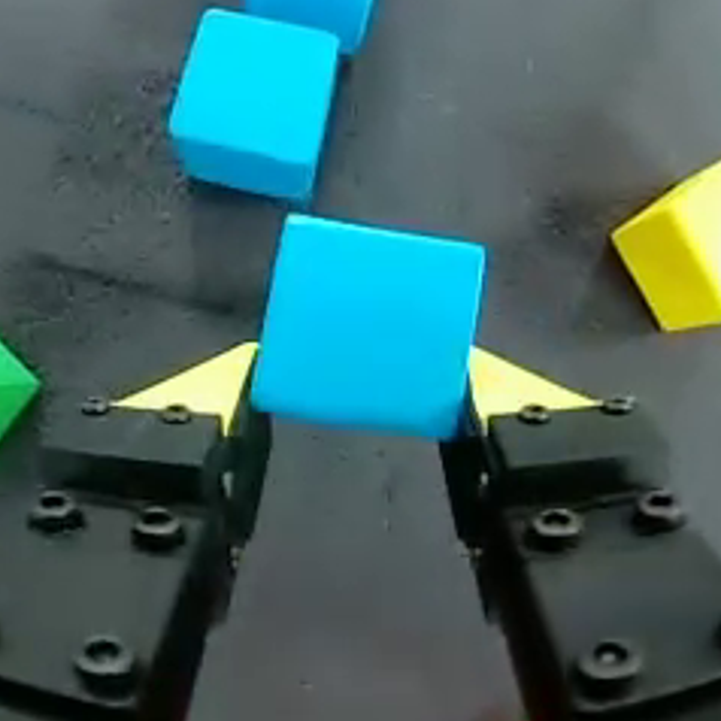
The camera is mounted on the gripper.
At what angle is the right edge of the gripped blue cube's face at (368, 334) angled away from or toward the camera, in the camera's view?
3° away
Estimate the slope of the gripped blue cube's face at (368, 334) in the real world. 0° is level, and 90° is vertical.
3°
